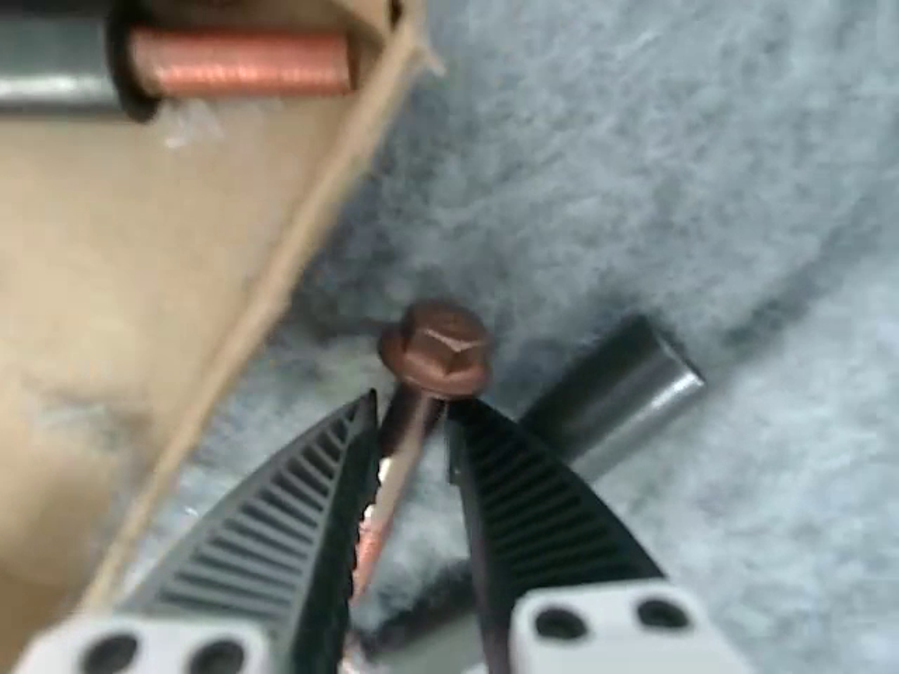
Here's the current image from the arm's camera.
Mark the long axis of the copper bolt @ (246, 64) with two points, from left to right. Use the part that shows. (132, 67) and (352, 62)
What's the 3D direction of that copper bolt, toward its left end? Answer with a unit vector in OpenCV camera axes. (-1.00, 0.01, 0.04)
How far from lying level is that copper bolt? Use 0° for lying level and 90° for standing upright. 3°
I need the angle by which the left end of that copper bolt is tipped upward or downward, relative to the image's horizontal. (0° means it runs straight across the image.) downward by 1°
